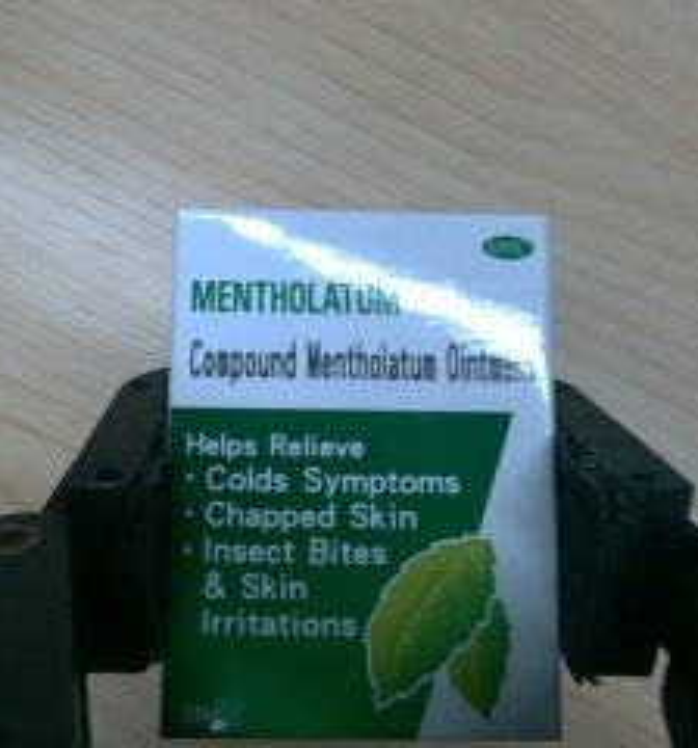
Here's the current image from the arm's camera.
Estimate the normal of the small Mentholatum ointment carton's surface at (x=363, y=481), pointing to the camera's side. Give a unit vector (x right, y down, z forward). x=0.11, y=-0.13, z=-0.99
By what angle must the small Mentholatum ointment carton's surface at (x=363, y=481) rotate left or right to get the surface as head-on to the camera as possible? turn it left by 7°
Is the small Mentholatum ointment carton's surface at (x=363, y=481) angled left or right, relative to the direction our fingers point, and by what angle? 0°
